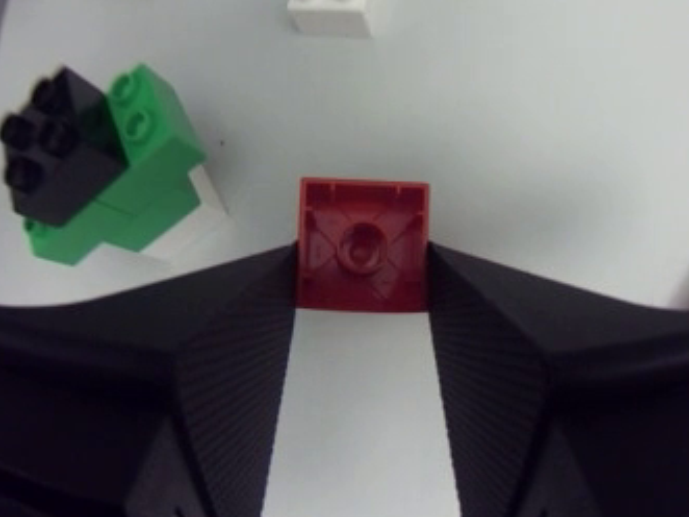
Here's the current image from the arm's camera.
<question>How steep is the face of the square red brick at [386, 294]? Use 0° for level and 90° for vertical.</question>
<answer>12 degrees</answer>
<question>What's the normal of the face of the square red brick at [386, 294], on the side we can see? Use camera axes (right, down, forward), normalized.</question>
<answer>[-0.11, -0.02, -0.99]</answer>
